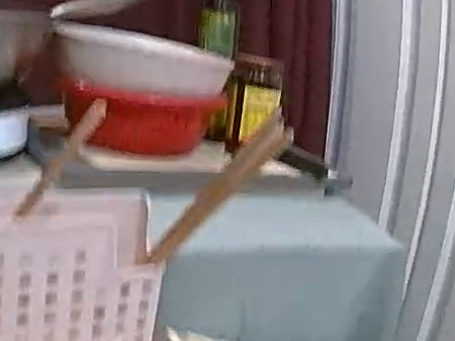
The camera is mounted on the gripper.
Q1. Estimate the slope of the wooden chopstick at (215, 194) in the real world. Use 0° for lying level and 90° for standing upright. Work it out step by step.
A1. Ends: upper (284, 122); lower (144, 266)
Axis, lower to upper (right, down, forward): [0.69, -0.69, -0.23]
Up: [0.14, -0.97, -0.19]
Result: 54°

